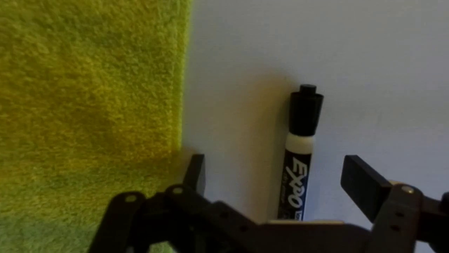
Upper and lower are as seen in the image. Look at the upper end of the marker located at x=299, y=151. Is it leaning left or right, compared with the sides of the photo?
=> Right
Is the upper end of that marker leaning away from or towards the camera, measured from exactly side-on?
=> Towards
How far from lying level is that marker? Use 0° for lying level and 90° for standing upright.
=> 0 degrees
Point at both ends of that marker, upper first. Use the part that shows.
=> x=308, y=84 and x=289, y=221
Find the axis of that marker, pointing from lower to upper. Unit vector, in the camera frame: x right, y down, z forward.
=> (0.04, -0.95, -0.30)
